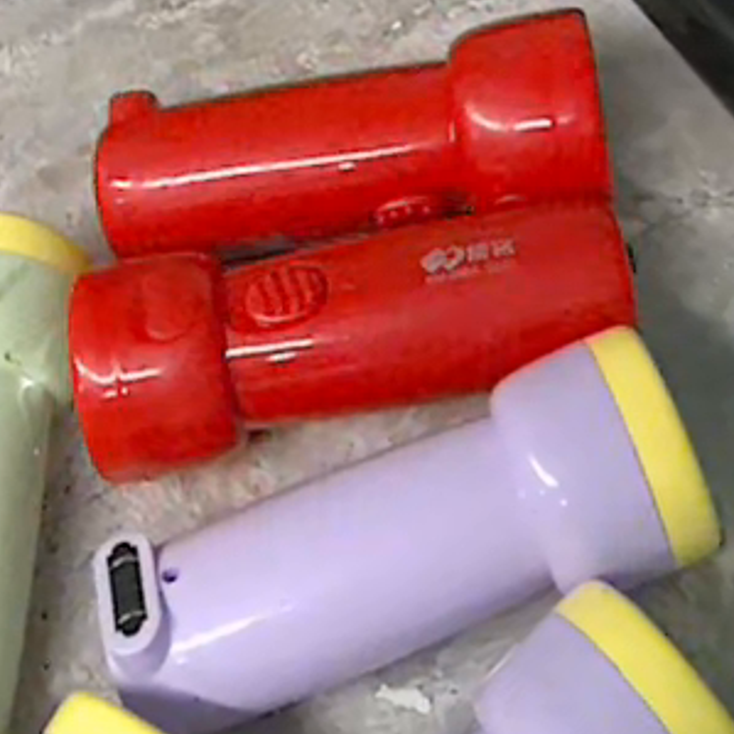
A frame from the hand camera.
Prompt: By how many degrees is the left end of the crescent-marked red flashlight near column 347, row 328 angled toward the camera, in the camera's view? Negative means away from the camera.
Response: -3

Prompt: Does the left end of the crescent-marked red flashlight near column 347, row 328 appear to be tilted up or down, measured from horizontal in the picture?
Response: down

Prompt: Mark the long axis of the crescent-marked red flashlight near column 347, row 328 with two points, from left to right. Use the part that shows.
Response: column 70, row 395 and column 629, row 260

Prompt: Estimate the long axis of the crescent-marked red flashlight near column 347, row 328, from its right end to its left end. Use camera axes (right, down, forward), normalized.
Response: [-0.97, 0.22, 0.05]

